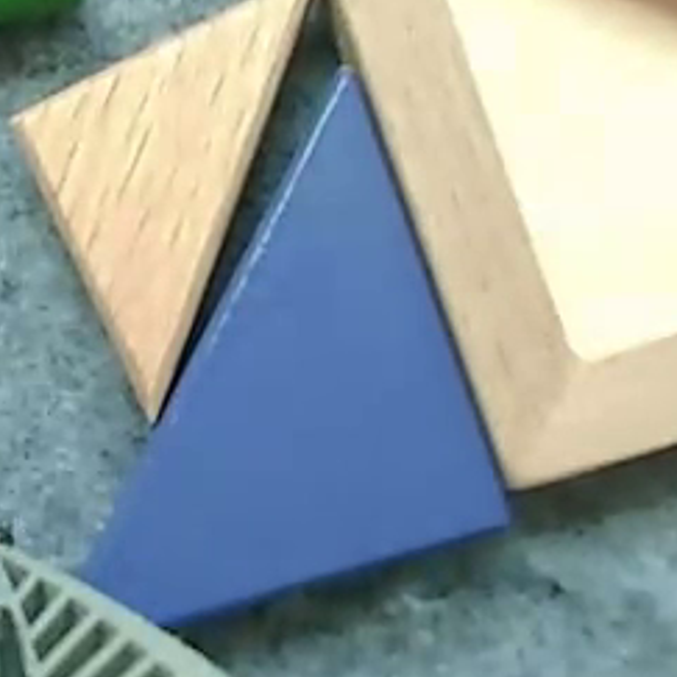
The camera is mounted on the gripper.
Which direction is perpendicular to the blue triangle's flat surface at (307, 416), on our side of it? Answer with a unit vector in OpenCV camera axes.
(0.14, -0.12, -0.98)
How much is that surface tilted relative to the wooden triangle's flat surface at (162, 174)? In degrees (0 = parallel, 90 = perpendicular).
1°
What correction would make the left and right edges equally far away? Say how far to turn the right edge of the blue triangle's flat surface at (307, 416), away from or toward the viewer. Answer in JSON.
{"turn": "toward", "degrees": 7}
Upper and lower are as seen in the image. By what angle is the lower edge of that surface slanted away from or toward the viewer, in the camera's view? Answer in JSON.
{"direction": "toward", "degrees": 3}
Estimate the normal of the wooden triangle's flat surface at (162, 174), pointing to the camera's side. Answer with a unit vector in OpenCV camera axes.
(0.14, -0.13, -0.98)
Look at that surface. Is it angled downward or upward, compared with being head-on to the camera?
up
